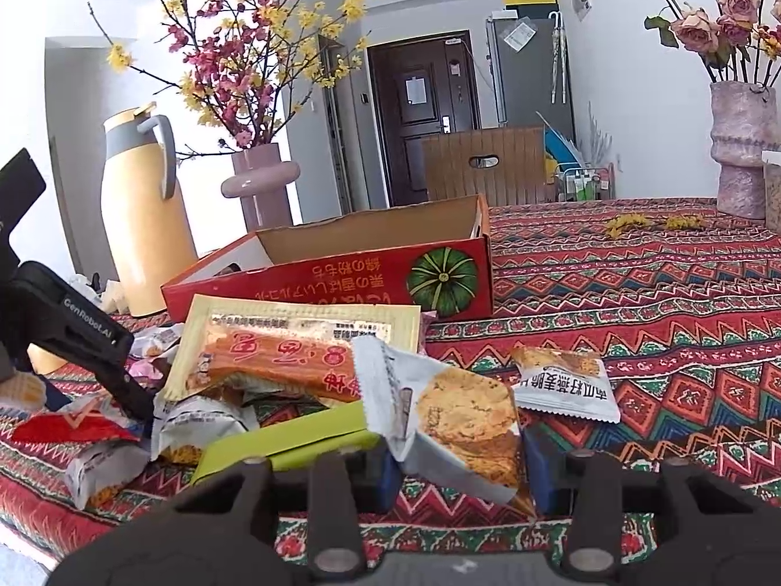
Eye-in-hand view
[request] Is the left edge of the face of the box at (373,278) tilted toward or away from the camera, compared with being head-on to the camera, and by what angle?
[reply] 13 degrees away.
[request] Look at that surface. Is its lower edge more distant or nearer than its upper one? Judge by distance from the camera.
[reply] More distant.
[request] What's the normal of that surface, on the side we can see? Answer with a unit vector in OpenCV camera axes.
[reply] [-0.17, 0.40, -0.90]
